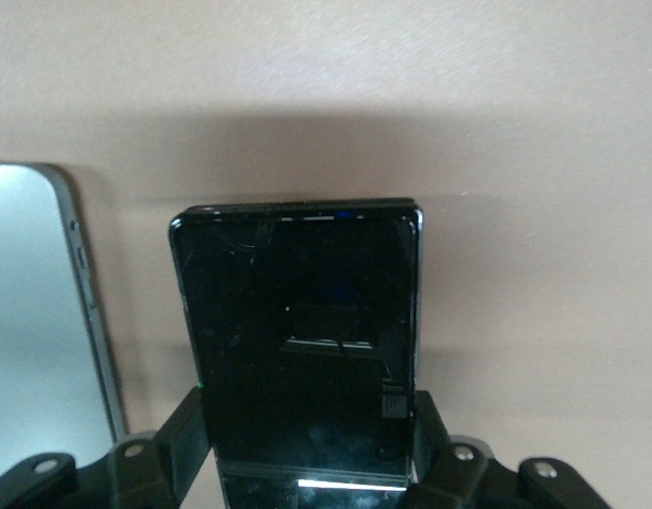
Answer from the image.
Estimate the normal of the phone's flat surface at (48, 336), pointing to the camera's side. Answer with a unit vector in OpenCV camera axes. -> x=-0.04, y=0.35, z=-0.93
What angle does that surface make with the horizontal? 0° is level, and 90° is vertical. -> 2°.
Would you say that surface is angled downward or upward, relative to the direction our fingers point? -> Down.
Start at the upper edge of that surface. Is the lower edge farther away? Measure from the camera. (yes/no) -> Yes.
